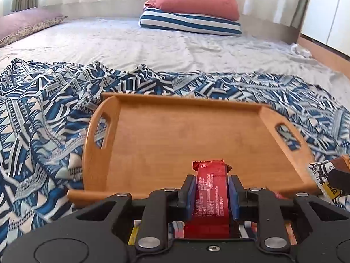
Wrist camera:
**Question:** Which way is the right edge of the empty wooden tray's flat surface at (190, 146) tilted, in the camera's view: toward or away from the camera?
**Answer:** away

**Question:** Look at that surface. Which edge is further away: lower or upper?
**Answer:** upper

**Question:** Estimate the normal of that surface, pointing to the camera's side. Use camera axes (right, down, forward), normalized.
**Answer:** (0.11, -0.79, -0.60)

